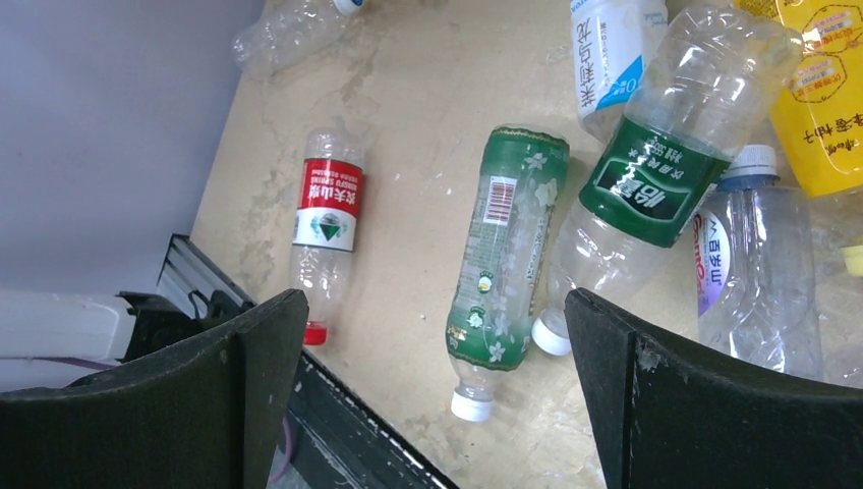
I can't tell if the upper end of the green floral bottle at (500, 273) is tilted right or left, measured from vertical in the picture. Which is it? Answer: right
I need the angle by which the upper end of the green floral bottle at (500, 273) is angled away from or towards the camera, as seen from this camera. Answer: 2° towards
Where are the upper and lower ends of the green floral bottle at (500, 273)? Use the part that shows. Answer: (530, 127) and (469, 420)
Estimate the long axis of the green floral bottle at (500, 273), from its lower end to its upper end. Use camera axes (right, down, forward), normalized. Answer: (0.20, -0.98, -0.01)
